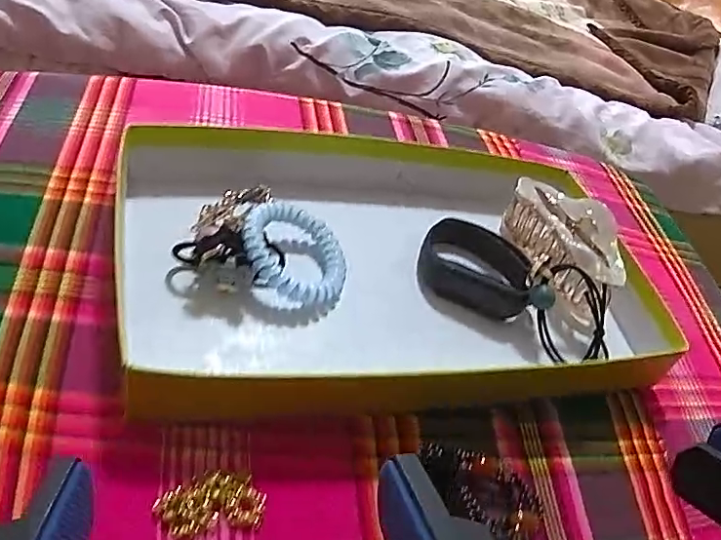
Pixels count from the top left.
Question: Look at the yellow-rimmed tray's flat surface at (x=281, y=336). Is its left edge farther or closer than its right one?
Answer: closer

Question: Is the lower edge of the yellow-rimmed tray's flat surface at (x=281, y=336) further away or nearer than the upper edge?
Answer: nearer

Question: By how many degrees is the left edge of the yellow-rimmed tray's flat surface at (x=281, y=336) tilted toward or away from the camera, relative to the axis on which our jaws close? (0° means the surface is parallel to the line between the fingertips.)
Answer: toward by 9°

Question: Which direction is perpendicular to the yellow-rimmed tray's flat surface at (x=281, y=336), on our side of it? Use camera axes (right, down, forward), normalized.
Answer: x=0.30, y=-0.70, z=-0.65

